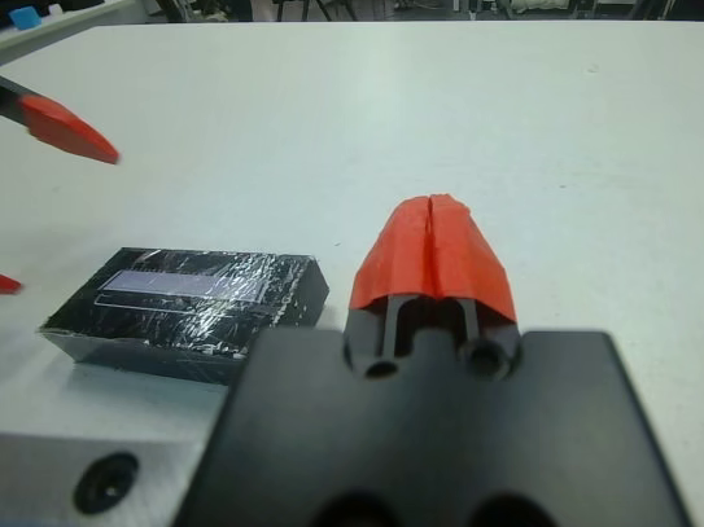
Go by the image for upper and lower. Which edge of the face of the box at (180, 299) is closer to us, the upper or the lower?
lower

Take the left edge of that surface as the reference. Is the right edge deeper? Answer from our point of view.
no

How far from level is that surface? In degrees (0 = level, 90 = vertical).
3°

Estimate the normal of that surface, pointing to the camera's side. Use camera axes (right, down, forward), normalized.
x=-0.22, y=-0.67, z=-0.71

